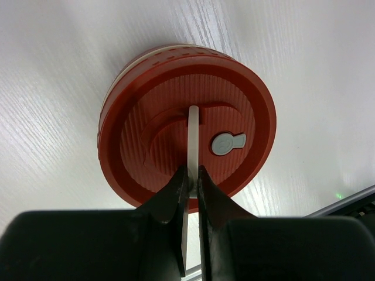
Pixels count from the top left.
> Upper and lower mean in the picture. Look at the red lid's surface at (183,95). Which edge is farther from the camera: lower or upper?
Lower
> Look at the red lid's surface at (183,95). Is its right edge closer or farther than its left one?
Farther
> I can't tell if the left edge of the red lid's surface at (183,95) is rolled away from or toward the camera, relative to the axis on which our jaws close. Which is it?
Toward
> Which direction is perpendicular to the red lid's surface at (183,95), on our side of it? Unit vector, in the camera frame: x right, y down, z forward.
[0.22, 0.45, -0.86]
